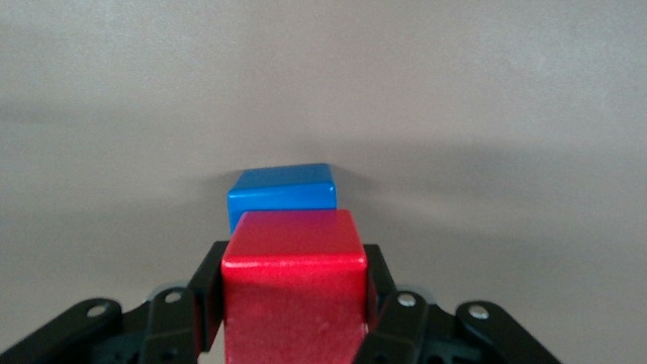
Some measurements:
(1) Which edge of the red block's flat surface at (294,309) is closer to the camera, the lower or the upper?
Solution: The upper edge
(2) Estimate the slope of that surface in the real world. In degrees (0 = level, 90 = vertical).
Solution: 2 degrees
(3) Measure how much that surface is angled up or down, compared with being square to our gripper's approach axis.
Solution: 0 degrees
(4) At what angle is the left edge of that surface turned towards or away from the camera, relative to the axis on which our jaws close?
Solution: Towards the camera by 3 degrees
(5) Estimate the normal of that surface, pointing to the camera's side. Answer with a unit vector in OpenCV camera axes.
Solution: x=0.05, y=0.27, z=-0.96
